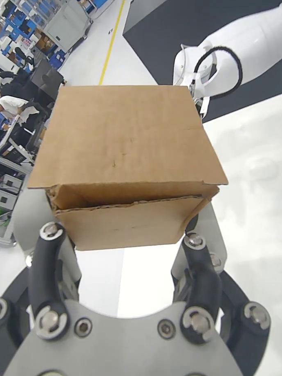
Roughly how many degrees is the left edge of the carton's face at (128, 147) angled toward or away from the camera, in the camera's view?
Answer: Toward by 2°.
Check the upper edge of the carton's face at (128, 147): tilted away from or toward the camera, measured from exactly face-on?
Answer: Away.
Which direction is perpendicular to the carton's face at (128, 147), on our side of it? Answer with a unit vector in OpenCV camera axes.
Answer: x=0.07, y=-0.58, z=-0.81
